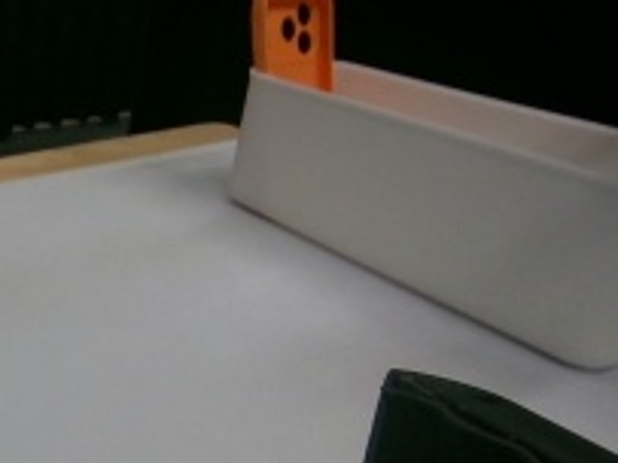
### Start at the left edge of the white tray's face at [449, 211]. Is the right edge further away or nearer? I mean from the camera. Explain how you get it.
Normal (right, down, forward): [-0.58, 0.21, -0.79]
Result: Nearer

